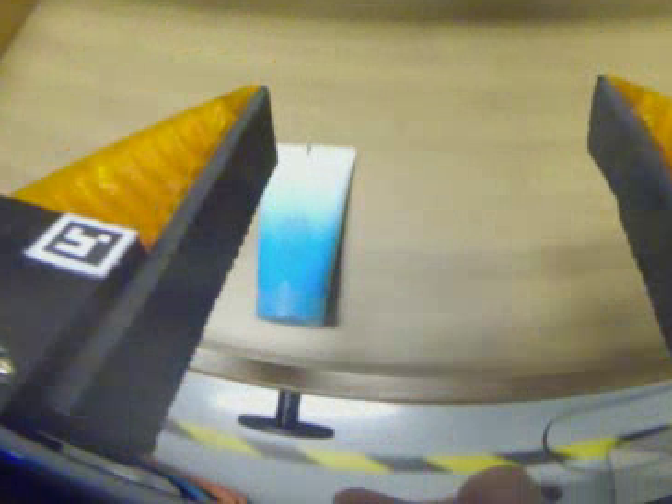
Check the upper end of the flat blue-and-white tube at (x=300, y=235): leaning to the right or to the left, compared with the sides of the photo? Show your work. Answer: Ends: upper (x=316, y=143); lower (x=287, y=325)
Result: right
